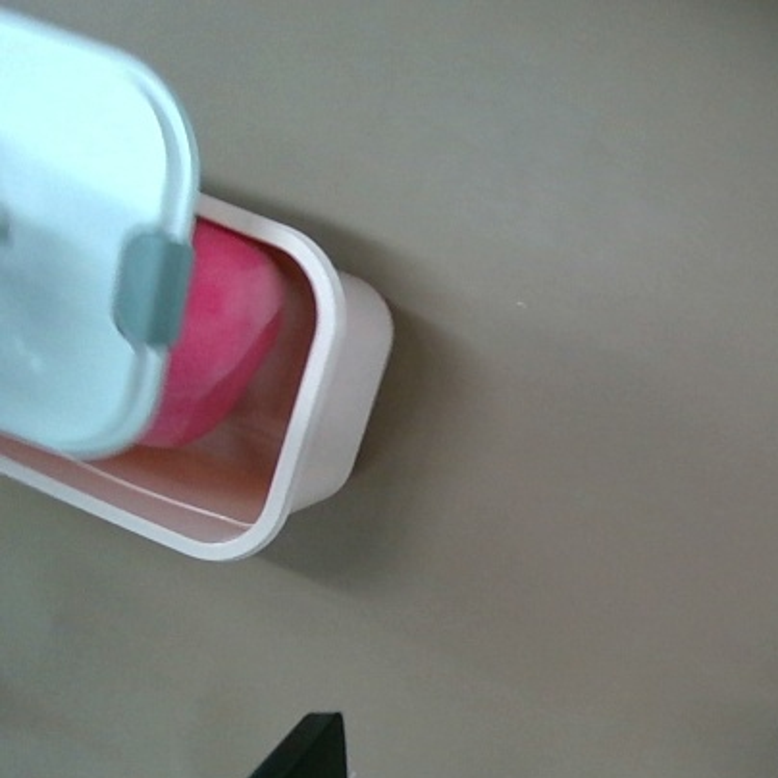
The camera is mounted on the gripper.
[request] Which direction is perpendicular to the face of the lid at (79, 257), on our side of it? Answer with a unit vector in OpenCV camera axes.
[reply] (-0.47, 0.05, -0.88)
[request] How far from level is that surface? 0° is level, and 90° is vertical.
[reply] 3 degrees
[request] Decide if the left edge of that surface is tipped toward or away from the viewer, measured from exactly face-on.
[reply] away
